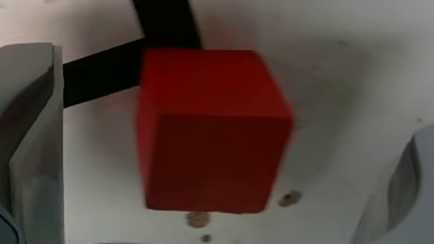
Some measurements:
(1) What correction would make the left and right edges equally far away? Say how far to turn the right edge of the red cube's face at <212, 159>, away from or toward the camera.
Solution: turn it toward the camera by 14°
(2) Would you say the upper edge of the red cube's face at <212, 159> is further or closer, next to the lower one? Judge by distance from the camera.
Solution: closer
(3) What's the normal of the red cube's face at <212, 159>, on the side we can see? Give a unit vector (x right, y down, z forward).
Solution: (0.20, 0.56, -0.80)
